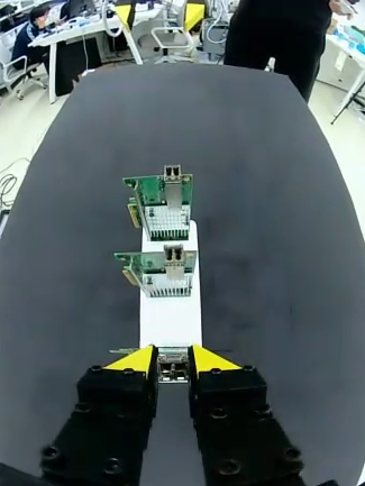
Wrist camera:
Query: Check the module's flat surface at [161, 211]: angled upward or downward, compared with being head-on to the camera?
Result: down
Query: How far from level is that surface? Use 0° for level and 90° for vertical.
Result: 88 deg
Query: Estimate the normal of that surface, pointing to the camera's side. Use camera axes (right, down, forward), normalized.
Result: (0.03, 0.90, -0.44)
